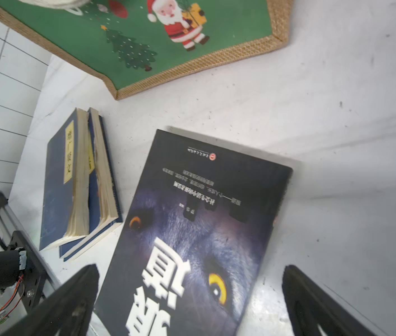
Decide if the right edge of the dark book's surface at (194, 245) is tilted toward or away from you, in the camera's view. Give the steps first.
Normal (right, down, forward): x=-0.50, y=-0.20, z=-0.84
Result: toward
